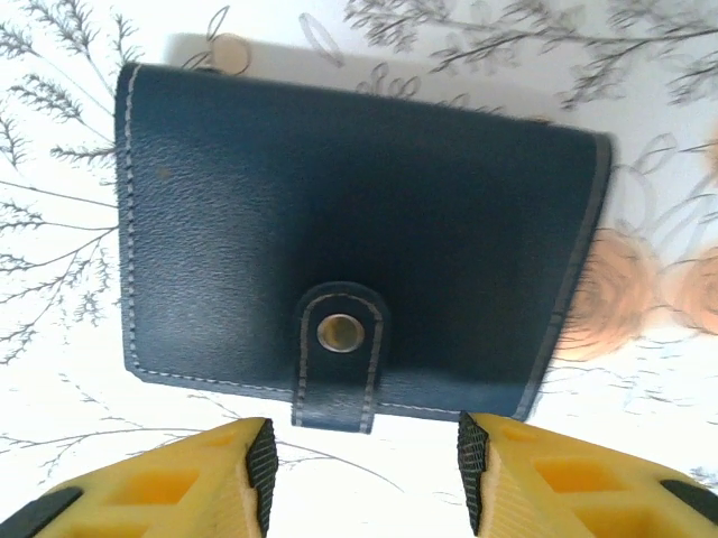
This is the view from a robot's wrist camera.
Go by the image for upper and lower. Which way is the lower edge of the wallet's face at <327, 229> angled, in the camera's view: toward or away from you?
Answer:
away
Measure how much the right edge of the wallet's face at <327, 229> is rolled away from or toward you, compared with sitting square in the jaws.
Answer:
1 deg toward
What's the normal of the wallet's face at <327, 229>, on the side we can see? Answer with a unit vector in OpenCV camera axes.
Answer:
x=-0.02, y=0.33, z=-0.94
